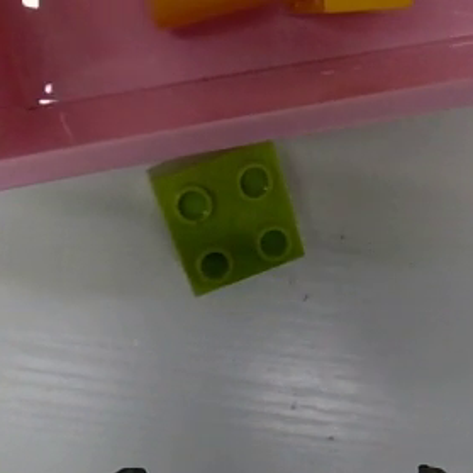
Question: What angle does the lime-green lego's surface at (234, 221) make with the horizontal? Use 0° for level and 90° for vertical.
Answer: 3°.

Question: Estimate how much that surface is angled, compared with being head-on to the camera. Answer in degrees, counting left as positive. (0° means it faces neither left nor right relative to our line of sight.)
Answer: -8

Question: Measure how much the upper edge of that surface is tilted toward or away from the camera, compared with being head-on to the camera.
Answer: 10° toward.

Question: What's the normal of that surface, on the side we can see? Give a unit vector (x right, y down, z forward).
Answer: x=0.15, y=0.20, z=-0.97

